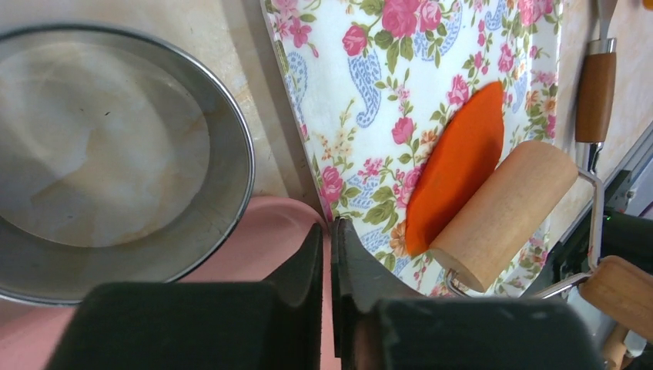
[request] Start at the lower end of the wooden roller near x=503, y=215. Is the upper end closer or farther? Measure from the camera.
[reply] Farther
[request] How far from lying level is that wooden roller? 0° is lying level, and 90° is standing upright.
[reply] 7°
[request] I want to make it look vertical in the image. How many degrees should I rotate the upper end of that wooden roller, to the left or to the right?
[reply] Turn it 38° left
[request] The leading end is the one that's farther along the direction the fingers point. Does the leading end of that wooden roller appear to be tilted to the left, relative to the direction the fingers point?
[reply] No
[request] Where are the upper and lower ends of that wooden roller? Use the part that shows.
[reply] x=556, y=148 and x=455, y=277
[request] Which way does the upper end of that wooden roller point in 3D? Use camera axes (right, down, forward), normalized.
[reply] [0.66, -0.75, 0.08]
